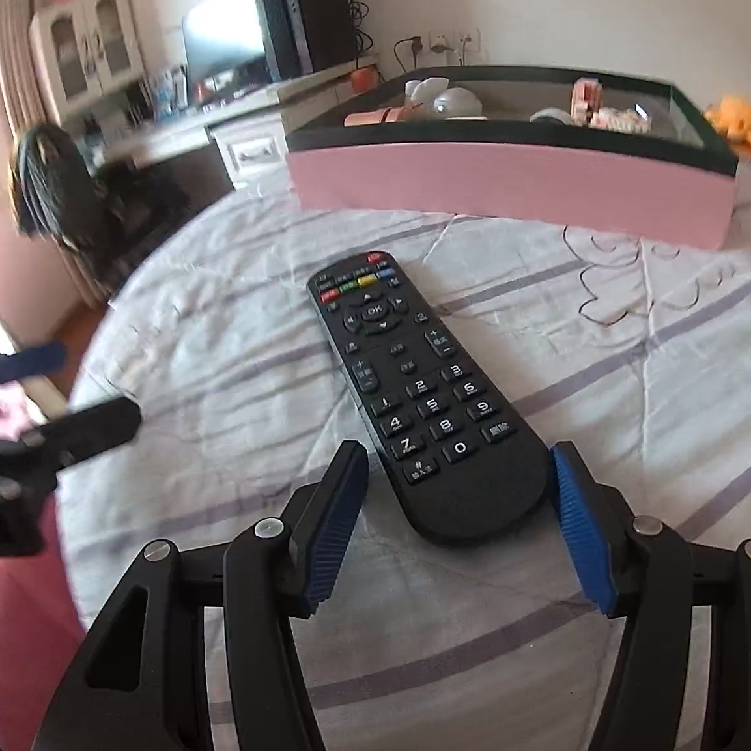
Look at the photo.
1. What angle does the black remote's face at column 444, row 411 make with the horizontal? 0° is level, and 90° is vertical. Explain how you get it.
Normal (right, down, forward): (-0.24, -0.62, -0.74)
Up: (-0.24, -0.63, -0.74)
Result: 1°.
